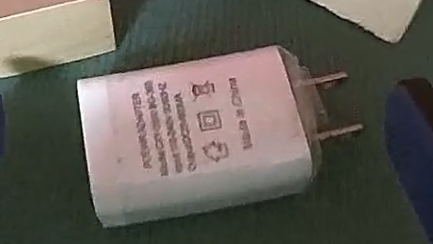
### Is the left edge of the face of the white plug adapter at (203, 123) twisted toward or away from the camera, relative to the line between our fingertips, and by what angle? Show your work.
Normal (right, down, forward): [0.04, -0.34, -0.94]
Line between the fingertips: [1.00, 0.00, 0.04]
Result: 0 degrees

